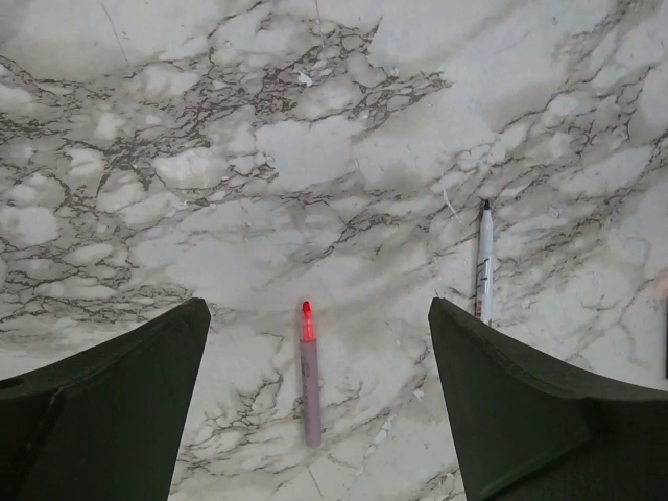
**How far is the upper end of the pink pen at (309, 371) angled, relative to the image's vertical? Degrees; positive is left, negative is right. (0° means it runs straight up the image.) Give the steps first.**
Ends: upper (304, 302); lower (315, 446)
Result: 4

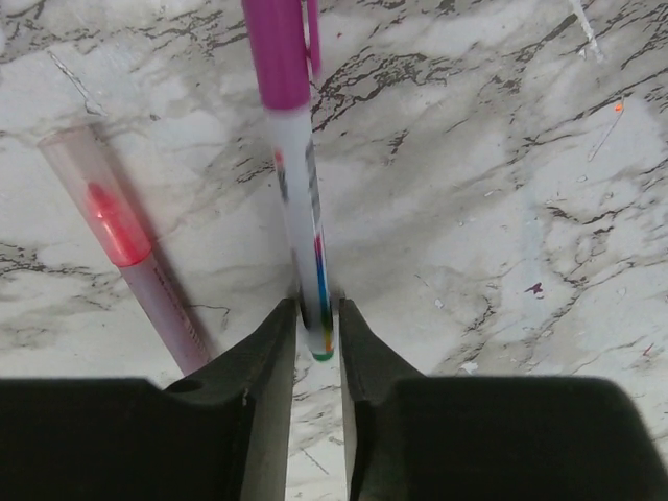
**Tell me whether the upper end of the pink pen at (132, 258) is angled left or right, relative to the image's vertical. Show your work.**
Ends: upper (60, 132); lower (197, 369)
Result: Left.

